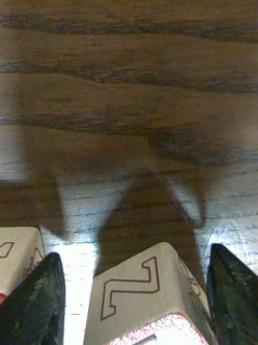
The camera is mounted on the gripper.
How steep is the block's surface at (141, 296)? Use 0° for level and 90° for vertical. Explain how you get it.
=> Normal (right, down, forward): [-0.46, -0.82, -0.33]
Up: [0.00, 0.35, -0.94]
Result: 89°.
